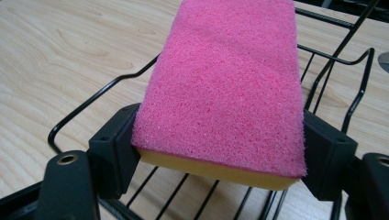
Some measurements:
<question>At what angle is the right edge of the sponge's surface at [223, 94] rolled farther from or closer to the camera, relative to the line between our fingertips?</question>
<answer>Closer to the camera by 2 degrees</answer>
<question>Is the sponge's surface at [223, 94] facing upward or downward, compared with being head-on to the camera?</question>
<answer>Upward</answer>
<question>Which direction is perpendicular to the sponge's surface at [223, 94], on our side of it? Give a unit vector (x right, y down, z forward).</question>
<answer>[-0.03, -0.44, -0.90]</answer>
